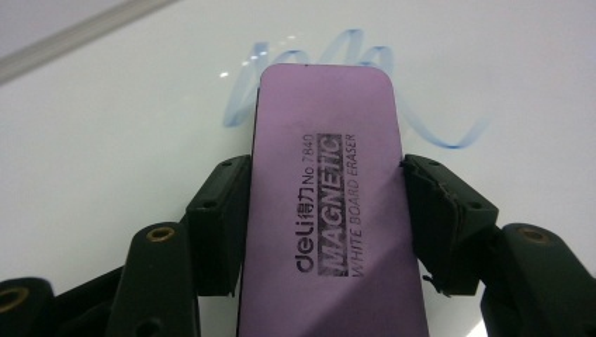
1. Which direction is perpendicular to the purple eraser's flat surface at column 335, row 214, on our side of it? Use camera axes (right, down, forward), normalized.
[0.03, -0.43, -0.90]
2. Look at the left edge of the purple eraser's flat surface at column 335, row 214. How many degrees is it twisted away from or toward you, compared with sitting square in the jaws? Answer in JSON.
{"direction": "toward", "degrees": 2}
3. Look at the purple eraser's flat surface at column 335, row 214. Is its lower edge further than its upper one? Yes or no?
No.
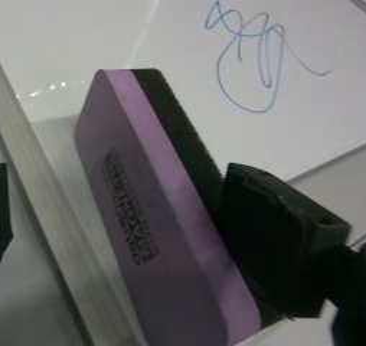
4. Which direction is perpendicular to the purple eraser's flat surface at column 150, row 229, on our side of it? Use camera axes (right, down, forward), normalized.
[-0.73, 0.11, -0.68]
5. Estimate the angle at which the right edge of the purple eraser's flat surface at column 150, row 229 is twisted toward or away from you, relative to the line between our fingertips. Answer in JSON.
{"direction": "toward", "degrees": 63}
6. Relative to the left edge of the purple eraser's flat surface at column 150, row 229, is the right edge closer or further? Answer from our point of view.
Closer.
